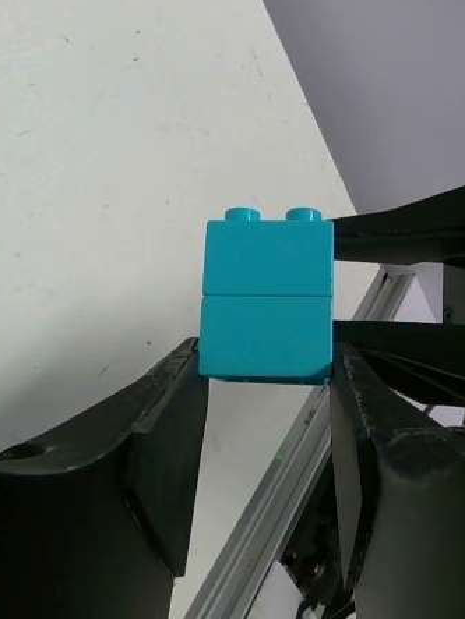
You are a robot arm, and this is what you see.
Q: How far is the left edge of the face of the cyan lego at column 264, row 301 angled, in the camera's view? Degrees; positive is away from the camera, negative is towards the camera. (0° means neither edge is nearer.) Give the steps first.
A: Normal (right, down, forward): (-0.13, -0.19, -0.97)
Result: 5
